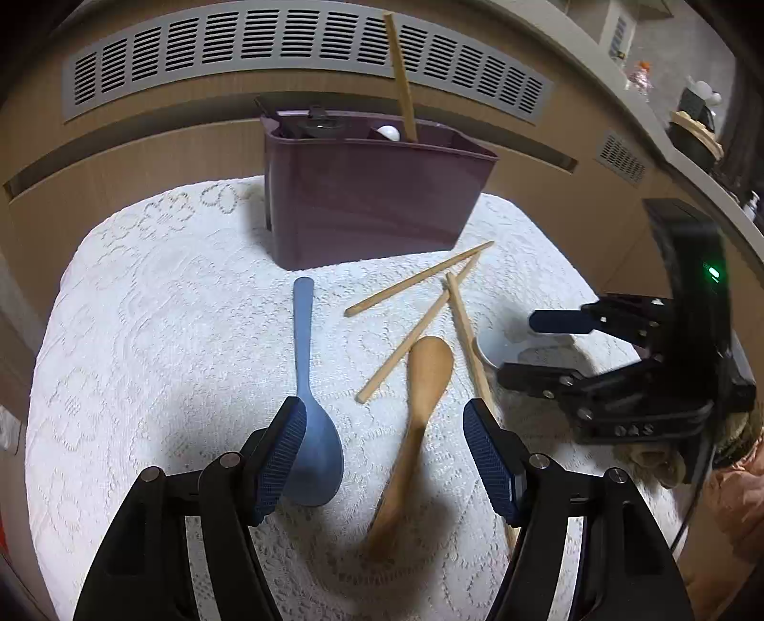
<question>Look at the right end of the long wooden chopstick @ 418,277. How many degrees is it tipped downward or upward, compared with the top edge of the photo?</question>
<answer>Up by 26°.</answer>
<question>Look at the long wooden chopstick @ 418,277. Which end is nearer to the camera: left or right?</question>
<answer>Left.</answer>
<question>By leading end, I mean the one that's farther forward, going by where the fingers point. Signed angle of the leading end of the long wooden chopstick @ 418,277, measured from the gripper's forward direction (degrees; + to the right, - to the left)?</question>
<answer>50</answer>
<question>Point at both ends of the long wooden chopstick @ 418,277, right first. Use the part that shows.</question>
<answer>493,241 and 344,315</answer>
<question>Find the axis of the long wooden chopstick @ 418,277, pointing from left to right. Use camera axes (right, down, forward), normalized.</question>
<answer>(0.74, -0.40, 0.55)</answer>
